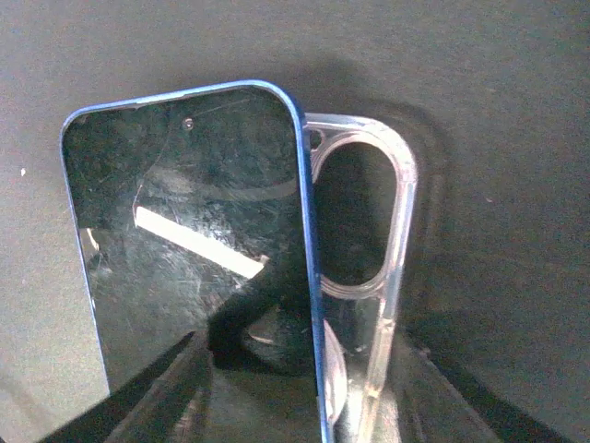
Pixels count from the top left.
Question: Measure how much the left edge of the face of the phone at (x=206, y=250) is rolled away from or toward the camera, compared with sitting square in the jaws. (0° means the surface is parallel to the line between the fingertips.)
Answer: away from the camera by 16°

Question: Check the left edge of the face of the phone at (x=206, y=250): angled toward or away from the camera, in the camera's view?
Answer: away from the camera

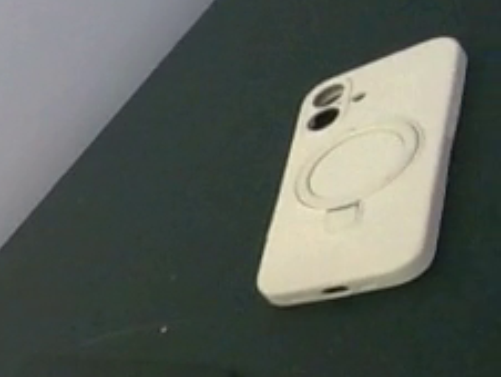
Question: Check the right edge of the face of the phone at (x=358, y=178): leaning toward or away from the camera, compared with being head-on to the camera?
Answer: toward the camera

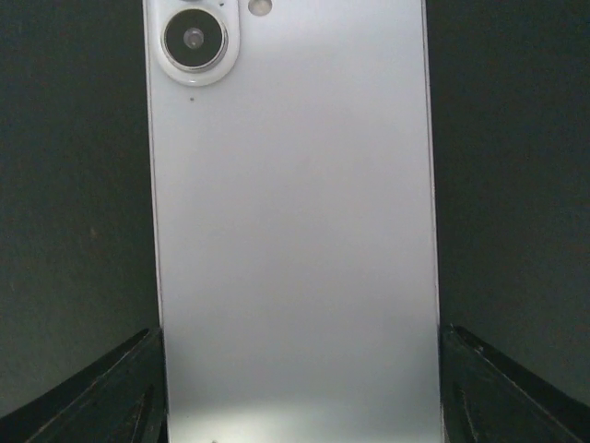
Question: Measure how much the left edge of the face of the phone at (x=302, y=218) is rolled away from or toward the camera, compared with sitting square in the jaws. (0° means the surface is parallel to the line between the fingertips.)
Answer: toward the camera by 3°

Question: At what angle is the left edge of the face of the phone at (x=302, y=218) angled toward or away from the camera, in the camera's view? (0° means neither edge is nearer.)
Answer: toward the camera by 3°

